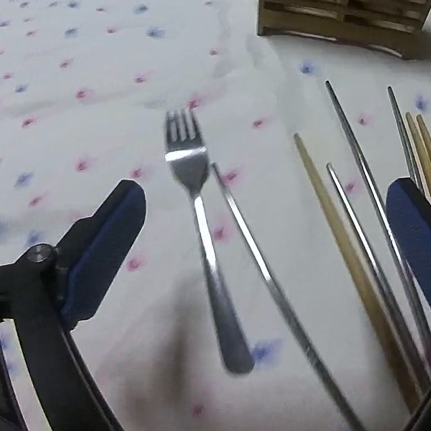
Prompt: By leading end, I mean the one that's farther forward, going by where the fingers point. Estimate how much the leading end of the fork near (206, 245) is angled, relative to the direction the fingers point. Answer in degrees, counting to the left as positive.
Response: 19

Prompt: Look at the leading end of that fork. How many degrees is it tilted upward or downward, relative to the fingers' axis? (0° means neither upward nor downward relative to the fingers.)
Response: Up by 34°.

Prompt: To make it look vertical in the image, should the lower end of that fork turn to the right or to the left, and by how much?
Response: Turn it left by 13°.

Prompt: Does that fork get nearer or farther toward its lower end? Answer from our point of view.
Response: Nearer.

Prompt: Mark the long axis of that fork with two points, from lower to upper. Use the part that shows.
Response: (242, 375) and (179, 110)

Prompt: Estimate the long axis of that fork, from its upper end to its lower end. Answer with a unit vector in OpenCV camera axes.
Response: (0.21, 0.91, -0.35)

